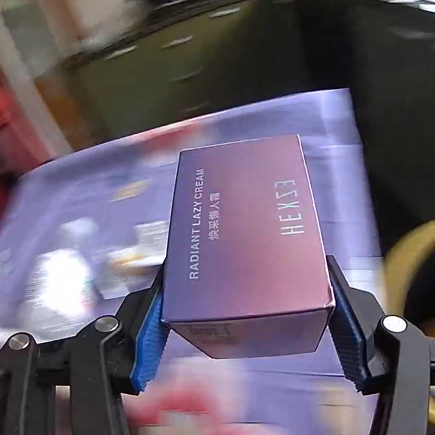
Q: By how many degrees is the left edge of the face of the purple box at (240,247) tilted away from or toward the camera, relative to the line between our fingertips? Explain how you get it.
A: Normal (right, down, forward): x=-0.24, y=-0.55, z=-0.80
Line between the fingertips: x=1.00, y=0.01, z=-0.09
Result: Away by 10 degrees.
